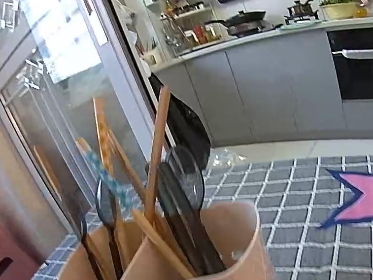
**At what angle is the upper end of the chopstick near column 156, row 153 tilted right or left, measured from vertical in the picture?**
Right by 8 degrees.

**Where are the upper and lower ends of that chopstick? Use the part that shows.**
column 167, row 85 and column 148, row 222

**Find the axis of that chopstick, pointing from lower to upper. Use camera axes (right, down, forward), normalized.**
[0.14, -0.99, 0.03]

